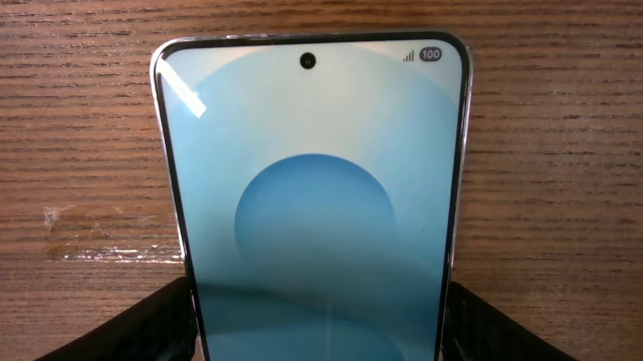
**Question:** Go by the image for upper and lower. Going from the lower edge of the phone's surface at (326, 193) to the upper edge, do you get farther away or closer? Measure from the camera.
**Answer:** Closer

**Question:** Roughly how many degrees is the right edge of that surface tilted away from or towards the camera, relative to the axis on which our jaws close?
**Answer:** 0 degrees

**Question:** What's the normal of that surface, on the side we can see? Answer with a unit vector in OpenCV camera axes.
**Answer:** (0.00, 0.29, -0.96)

